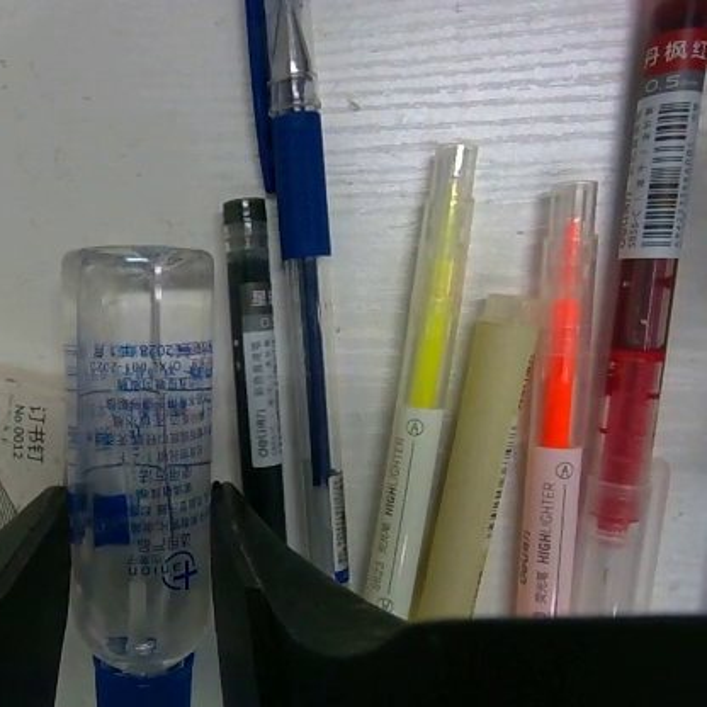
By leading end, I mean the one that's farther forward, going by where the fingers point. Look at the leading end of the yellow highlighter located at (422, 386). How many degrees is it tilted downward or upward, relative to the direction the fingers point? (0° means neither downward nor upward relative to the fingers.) Up by 48°.
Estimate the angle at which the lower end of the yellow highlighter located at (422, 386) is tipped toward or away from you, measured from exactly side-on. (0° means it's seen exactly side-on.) Away by 4°.
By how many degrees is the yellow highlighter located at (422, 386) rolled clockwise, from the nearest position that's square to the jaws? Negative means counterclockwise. 8
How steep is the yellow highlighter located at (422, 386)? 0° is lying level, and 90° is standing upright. 2°.
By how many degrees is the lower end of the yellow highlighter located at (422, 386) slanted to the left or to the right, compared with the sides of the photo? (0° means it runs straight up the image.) Left by 9°.
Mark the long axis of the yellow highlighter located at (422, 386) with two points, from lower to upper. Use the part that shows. (386, 614) and (457, 145)
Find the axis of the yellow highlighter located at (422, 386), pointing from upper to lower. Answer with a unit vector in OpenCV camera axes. (-0.12, 0.99, 0.03)
